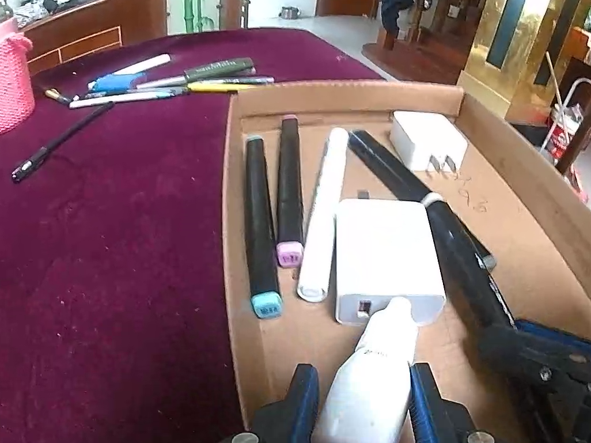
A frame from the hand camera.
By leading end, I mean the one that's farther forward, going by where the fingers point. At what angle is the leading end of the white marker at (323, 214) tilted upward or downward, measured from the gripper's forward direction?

37 deg upward

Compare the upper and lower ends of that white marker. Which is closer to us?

the lower end

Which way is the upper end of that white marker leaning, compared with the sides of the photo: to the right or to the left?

to the right

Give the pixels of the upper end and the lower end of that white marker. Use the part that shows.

(340, 128) and (308, 302)

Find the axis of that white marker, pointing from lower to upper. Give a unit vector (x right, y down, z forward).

(0.17, -0.68, 0.71)

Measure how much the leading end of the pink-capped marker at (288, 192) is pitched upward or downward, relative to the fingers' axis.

38 deg upward

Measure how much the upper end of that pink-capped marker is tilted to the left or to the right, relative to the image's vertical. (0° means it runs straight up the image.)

1 deg to the left

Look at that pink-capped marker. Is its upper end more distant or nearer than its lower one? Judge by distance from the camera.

more distant

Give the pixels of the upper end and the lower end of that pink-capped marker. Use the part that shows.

(289, 117) and (290, 267)

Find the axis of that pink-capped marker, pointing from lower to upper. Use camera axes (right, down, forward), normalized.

(-0.03, -0.68, 0.73)

